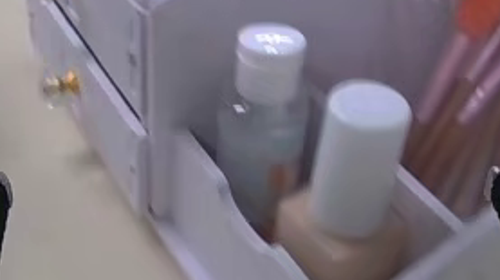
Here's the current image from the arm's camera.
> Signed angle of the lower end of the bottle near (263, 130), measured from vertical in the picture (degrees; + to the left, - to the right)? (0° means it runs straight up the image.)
5
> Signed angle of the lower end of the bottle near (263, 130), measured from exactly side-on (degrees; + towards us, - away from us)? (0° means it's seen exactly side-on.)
-33
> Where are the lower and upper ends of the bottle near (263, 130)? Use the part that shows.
(253, 237) and (273, 23)
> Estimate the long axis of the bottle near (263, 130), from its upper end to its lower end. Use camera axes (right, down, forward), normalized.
(-0.07, 0.84, 0.55)
